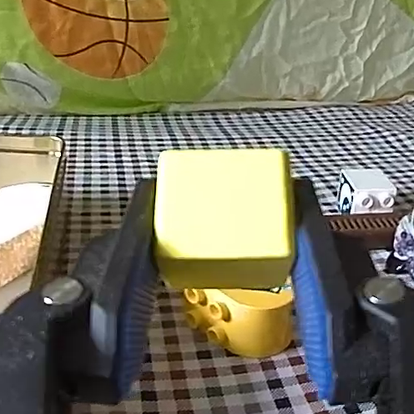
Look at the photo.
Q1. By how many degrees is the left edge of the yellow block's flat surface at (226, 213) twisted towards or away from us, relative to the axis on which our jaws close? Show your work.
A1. Normal (right, down, forward): [-0.04, -0.39, -0.92]
Line between the fingertips: [1.00, 0.01, -0.02]
Result: 2° away from us

